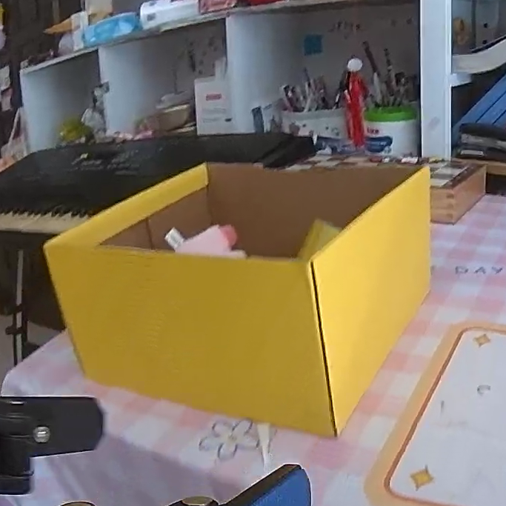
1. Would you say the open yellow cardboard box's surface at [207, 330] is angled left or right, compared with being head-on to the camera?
left
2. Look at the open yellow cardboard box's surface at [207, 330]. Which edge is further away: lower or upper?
the lower edge
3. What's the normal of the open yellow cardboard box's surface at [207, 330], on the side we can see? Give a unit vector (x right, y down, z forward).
x=-0.52, y=0.39, z=-0.76
